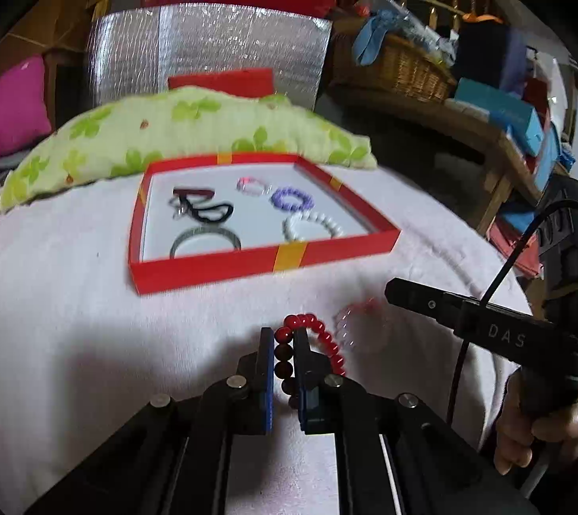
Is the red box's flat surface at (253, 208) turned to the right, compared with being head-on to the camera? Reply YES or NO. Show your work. Normal (right, down, forward): (0.16, -0.77, -0.62)
Result: YES
